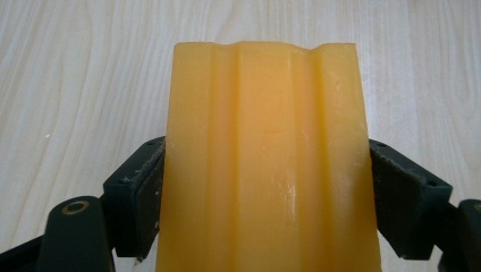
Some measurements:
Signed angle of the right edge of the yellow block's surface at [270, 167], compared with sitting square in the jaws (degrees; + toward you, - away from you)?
0
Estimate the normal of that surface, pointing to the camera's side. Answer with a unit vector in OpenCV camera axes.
[0.00, -0.23, -0.97]
